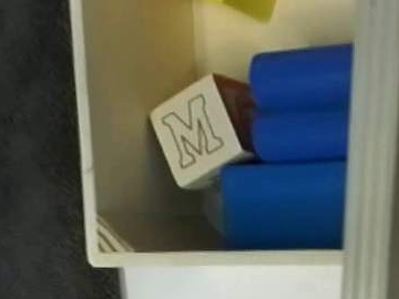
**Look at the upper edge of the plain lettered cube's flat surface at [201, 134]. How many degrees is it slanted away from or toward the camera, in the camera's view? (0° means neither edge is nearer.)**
6 degrees away from the camera

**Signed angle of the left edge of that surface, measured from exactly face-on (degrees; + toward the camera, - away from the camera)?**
-35

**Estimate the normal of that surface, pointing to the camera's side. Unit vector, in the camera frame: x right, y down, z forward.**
x=-0.58, y=-0.07, z=-0.81

